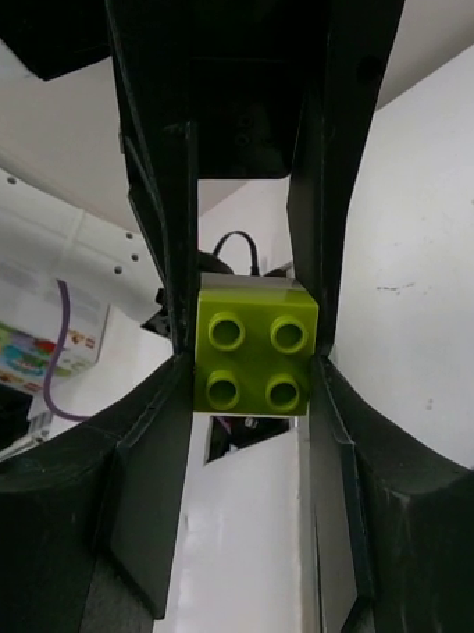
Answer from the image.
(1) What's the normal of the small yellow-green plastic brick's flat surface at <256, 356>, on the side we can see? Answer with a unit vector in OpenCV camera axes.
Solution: [0.01, 0.18, -0.98]
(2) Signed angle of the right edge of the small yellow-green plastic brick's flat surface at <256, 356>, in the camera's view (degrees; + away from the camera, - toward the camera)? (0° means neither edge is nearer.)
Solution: 3
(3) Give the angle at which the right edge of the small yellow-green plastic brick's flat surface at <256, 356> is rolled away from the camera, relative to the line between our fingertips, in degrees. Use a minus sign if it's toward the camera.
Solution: 5
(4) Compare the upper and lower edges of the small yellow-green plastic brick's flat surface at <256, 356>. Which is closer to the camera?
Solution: The upper edge.
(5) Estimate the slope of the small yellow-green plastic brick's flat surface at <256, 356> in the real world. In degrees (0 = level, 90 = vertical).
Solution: 62 degrees.
